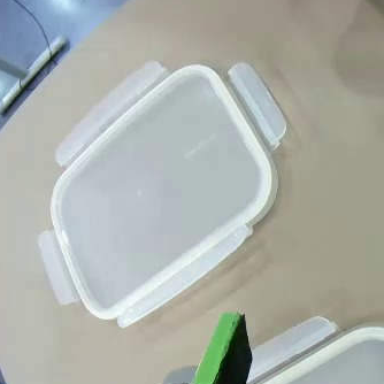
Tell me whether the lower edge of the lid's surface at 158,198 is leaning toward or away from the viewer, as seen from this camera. toward
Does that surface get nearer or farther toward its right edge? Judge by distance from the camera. nearer
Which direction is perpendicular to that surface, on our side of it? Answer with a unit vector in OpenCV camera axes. (-0.50, -0.15, -0.85)
